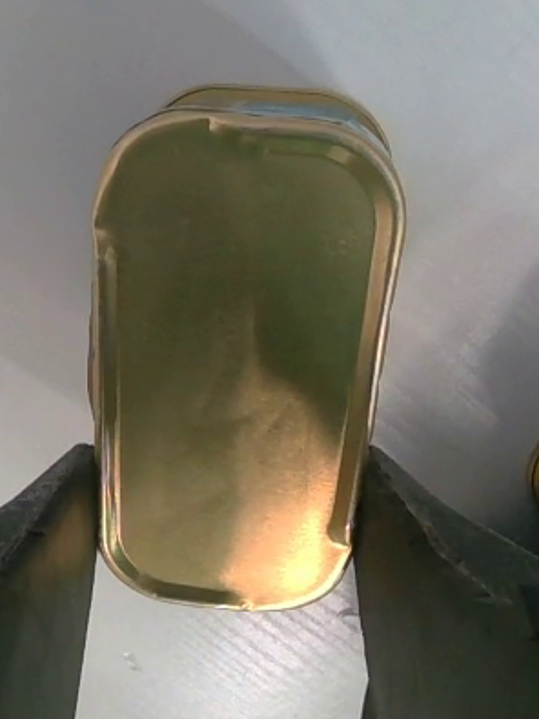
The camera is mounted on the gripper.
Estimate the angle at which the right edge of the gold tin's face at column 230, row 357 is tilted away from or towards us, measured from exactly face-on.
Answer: Towards by 4 degrees
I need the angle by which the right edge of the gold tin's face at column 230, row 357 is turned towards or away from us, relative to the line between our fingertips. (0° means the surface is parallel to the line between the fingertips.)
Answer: Towards by 4 degrees
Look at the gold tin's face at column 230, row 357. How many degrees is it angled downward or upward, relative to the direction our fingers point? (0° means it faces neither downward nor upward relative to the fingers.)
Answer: Up by 31 degrees
